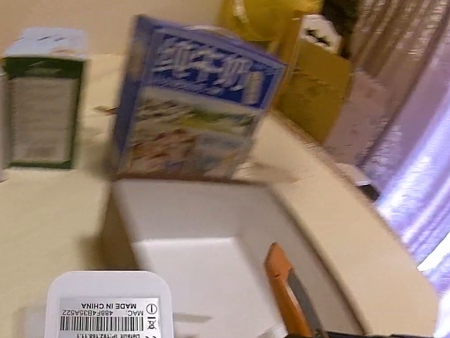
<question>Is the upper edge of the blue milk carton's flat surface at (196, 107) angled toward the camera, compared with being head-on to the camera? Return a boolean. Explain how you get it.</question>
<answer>Normal (right, down, forward): [0.42, 0.58, -0.70]
Result: true</answer>
